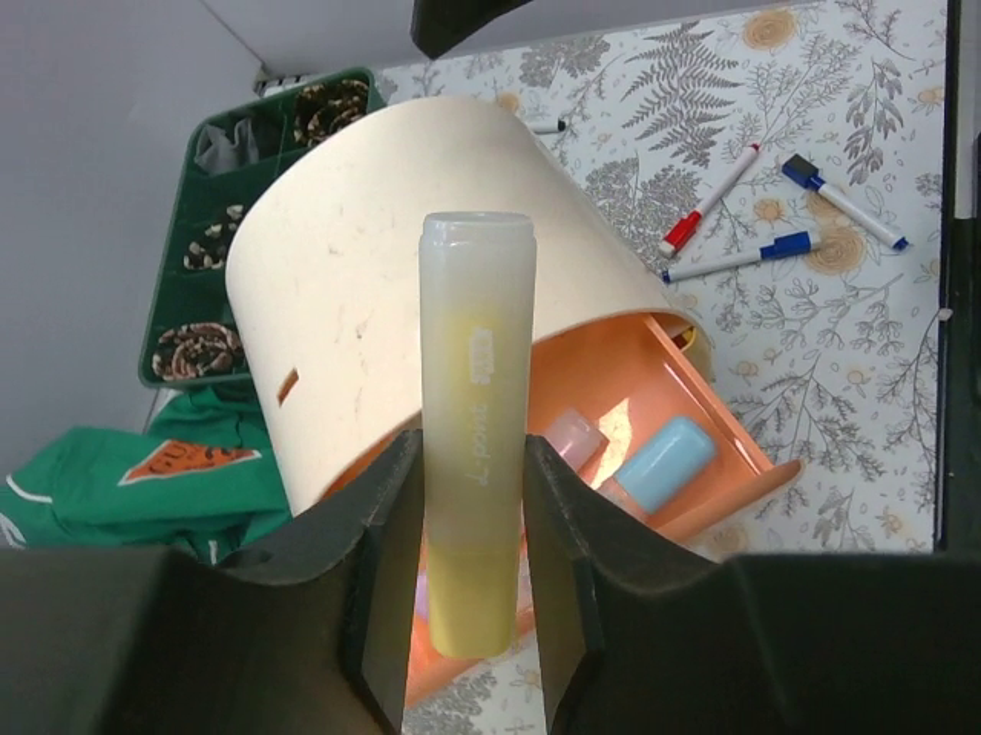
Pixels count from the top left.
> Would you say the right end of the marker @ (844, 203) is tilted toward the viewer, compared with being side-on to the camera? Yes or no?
yes
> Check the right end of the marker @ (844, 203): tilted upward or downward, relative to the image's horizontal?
downward
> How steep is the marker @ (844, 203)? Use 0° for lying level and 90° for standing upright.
2 degrees
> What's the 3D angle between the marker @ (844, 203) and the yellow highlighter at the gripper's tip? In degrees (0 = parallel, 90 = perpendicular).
59 degrees
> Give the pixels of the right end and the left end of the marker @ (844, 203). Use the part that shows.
(904, 248) and (787, 161)
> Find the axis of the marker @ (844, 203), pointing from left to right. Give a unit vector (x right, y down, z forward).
x=0.54, y=0.72, z=-0.44
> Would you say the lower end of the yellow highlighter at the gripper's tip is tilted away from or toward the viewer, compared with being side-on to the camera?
away from the viewer
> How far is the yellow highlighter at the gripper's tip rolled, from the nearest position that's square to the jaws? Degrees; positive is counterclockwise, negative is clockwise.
0
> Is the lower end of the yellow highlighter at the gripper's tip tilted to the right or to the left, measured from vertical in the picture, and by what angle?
0 degrees
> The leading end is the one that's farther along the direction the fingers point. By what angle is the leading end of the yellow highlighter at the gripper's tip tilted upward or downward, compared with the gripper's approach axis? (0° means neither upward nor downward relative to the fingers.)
60 degrees upward
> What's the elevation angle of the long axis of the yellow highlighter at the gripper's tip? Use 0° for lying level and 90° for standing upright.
35 degrees
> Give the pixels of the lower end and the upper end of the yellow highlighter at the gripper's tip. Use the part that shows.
(473, 657) and (476, 212)
